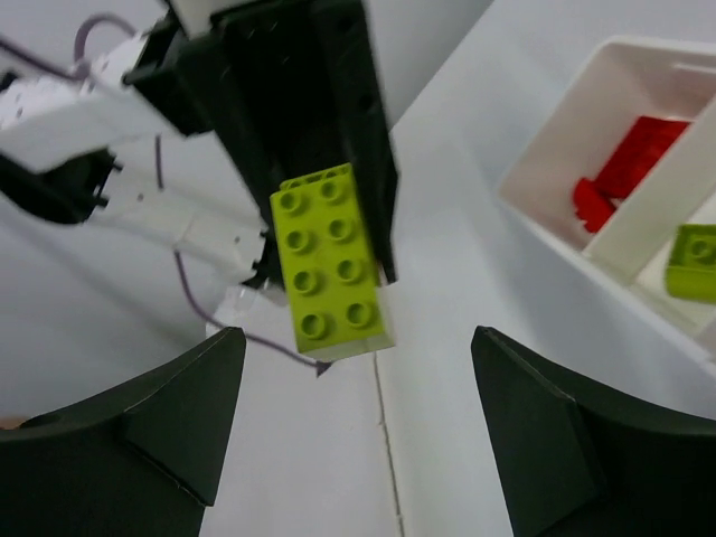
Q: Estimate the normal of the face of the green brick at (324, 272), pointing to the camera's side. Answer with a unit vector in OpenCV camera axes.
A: x=-0.18, y=-0.32, z=-0.93
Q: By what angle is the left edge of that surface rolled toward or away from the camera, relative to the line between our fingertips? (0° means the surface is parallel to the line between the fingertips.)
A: 10° away from the camera
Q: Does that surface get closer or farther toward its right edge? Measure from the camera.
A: closer
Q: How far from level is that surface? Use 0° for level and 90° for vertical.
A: 45°
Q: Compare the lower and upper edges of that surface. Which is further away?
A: the upper edge
